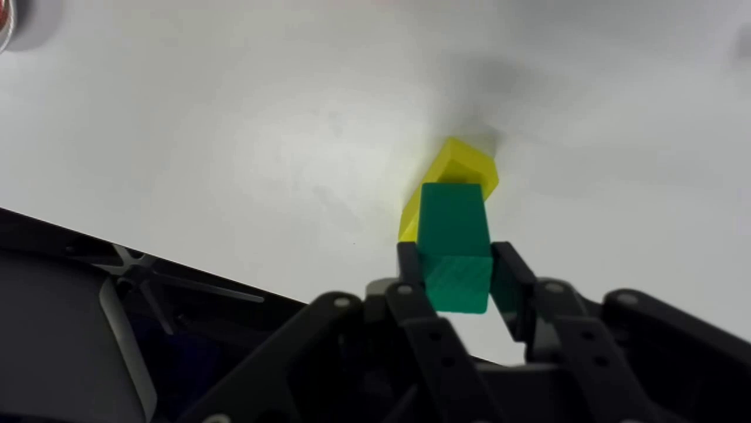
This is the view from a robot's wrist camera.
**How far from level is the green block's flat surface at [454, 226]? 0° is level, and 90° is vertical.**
89 deg

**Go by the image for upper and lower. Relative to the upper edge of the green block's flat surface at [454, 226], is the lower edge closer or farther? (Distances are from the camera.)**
Closer

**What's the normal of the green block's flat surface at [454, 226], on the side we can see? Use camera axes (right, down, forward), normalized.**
x=-0.05, y=-0.84, z=-0.53

